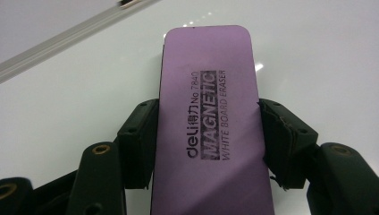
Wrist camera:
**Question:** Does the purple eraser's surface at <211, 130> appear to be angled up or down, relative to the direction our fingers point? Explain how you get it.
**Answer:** Normal (right, down, forward): (-0.04, -0.36, -0.93)
Fingers: (0.00, -0.30, 0.95)
Result: up

